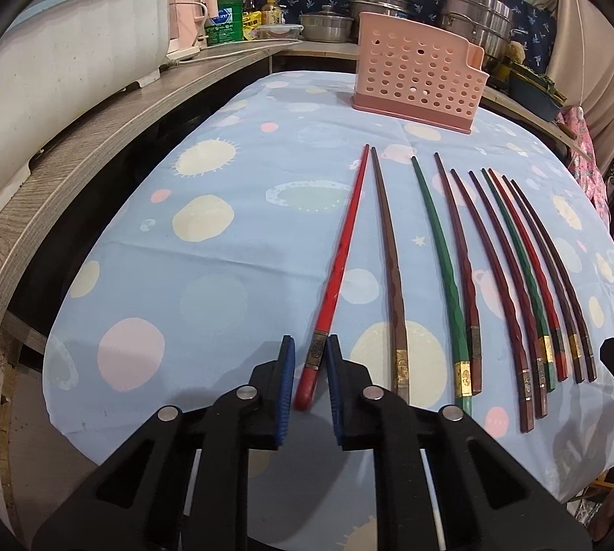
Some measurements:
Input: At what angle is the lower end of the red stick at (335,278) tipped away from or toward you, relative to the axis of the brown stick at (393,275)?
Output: 0 degrees
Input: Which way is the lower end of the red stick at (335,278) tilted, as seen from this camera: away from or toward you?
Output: Toward me
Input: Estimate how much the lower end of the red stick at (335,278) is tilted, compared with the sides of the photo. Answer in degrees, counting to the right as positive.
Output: -14
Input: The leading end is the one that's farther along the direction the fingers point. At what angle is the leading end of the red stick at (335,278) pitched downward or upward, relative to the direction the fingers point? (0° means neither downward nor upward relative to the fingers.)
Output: 42 degrees upward
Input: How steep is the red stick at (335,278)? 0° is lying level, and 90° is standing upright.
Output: 0 degrees
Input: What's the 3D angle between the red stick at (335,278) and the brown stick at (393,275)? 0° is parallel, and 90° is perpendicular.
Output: 10 degrees
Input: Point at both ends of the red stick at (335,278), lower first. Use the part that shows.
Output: (299,410) and (367,144)
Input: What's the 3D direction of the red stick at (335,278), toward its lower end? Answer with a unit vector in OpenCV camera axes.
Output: x=-0.27, y=0.81, z=-0.53
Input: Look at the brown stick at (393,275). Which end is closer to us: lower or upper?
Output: The lower end
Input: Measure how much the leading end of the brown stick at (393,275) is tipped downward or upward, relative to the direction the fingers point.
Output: 41 degrees upward
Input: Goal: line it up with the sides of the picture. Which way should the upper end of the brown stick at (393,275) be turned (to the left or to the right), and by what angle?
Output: Turn it 6 degrees to the right
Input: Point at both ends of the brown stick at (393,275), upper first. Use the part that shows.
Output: (372,147) and (400,403)
